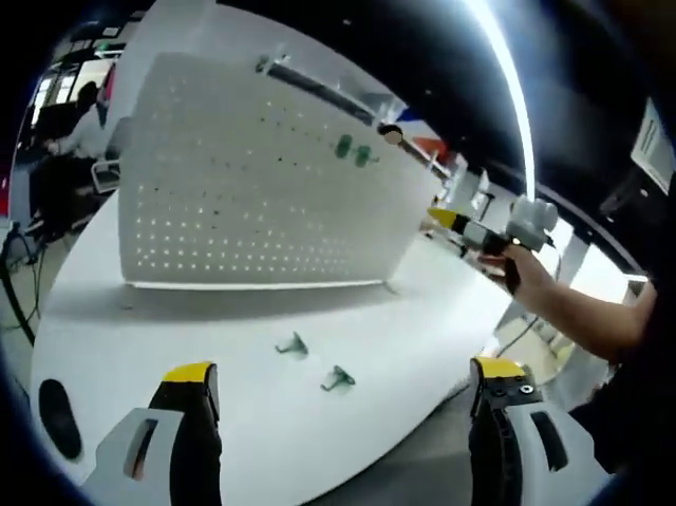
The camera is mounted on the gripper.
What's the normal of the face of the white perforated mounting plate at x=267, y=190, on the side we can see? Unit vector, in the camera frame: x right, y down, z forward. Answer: x=0.54, y=0.53, z=-0.65
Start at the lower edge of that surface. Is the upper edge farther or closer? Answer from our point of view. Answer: closer
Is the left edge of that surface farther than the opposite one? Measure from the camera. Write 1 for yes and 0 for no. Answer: 0
